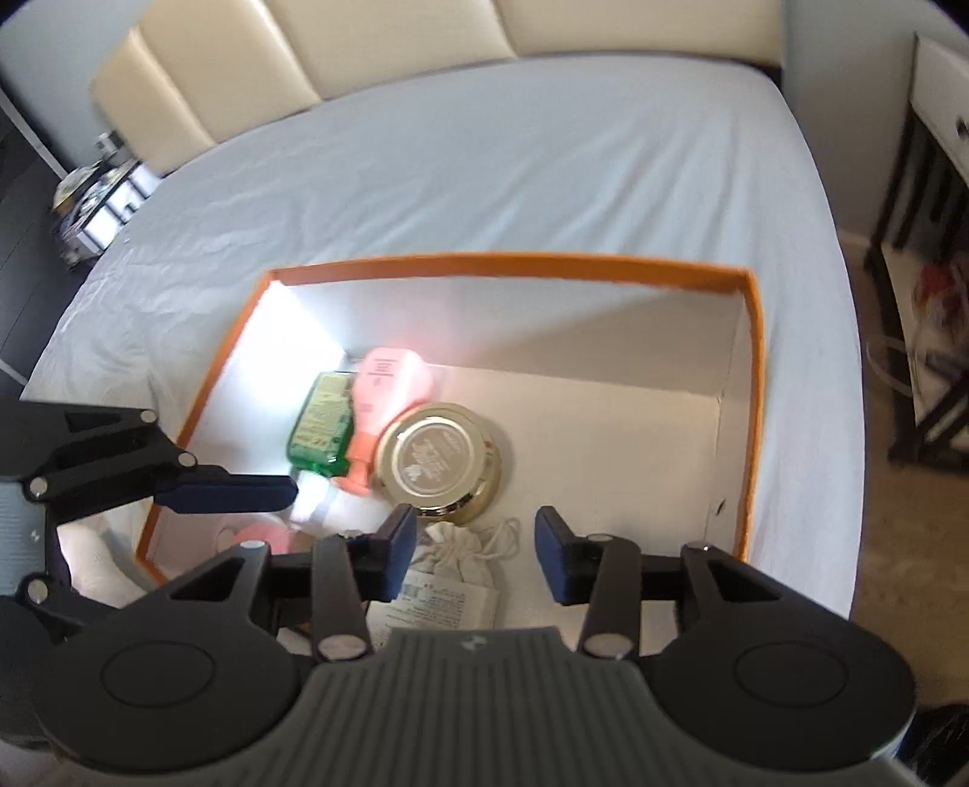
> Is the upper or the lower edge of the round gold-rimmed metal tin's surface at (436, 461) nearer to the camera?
Lower.
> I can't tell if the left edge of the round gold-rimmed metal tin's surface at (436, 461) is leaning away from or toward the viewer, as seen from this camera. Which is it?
Away.
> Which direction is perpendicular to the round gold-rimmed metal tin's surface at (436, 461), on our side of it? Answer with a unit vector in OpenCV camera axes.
[-0.21, -0.48, -0.85]
